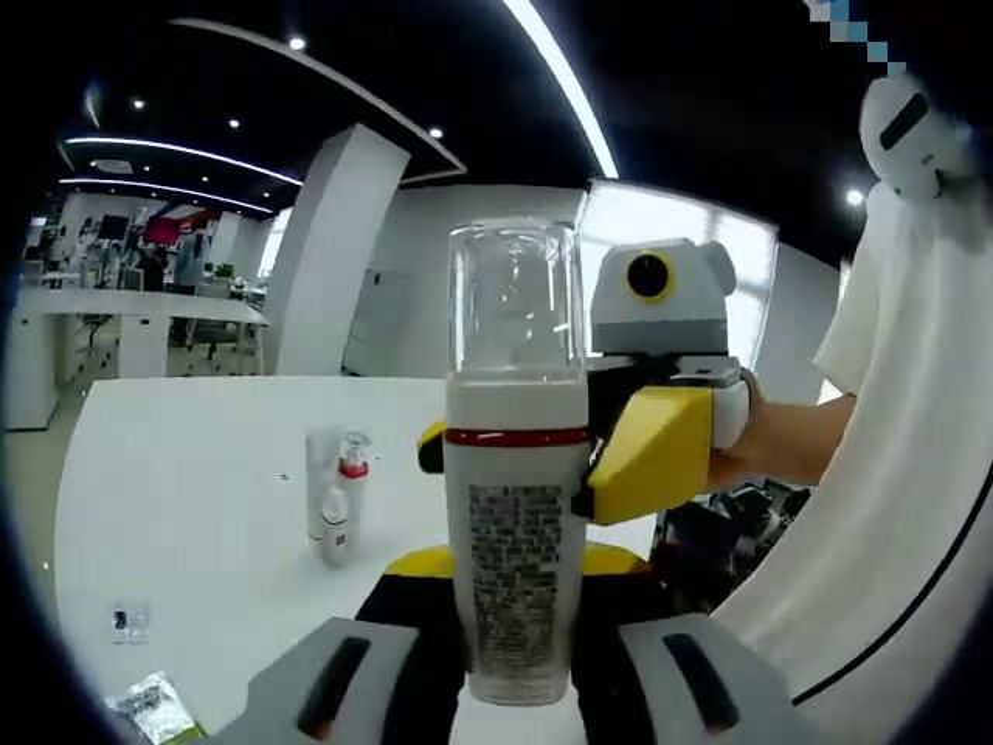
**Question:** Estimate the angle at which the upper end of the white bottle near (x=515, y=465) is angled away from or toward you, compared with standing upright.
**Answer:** 9° away

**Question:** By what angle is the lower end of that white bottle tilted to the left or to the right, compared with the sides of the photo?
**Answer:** 1° right

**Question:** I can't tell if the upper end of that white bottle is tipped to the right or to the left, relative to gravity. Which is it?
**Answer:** left

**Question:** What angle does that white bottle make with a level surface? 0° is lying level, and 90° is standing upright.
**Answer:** 69°

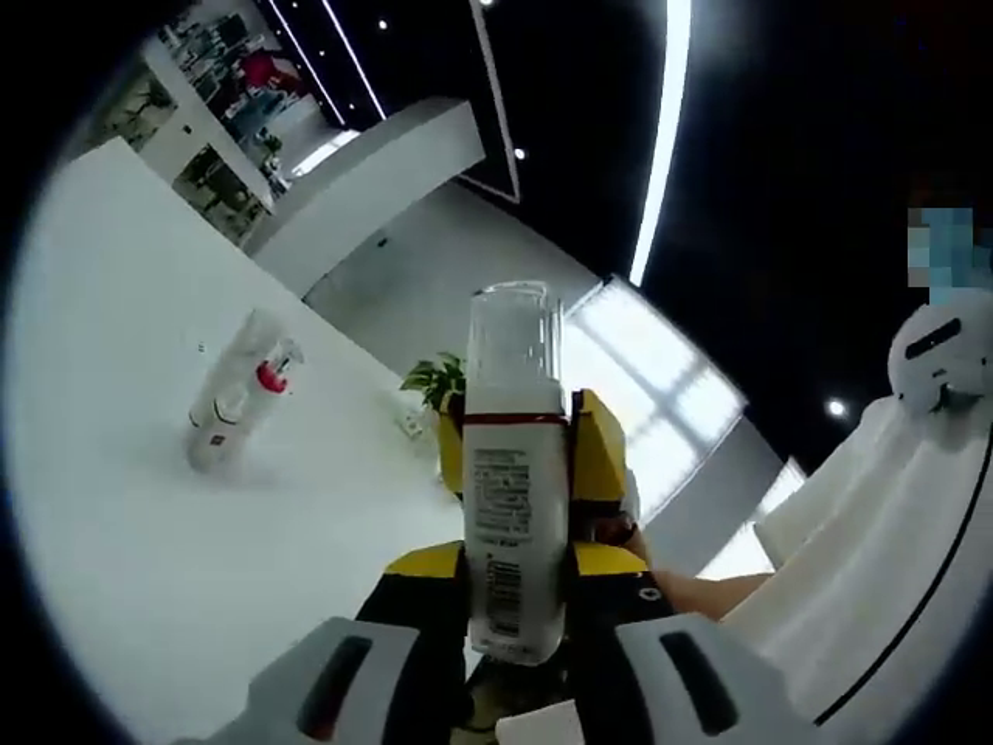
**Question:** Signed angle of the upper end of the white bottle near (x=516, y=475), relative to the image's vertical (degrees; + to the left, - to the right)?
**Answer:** 0

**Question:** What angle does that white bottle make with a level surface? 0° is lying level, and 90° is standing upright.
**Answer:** 42°

